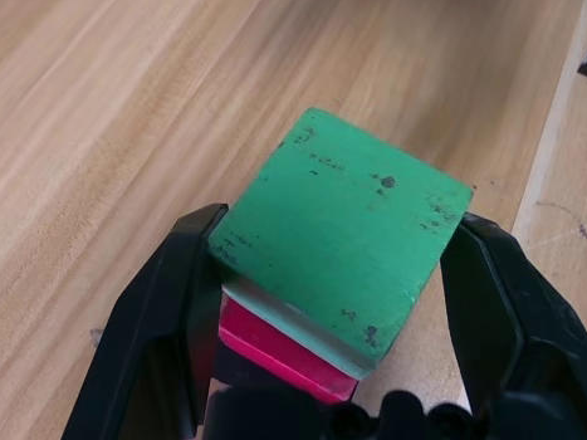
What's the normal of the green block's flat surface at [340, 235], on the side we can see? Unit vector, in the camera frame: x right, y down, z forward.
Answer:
x=0.01, y=-0.45, z=-0.90
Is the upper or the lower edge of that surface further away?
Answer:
The upper edge
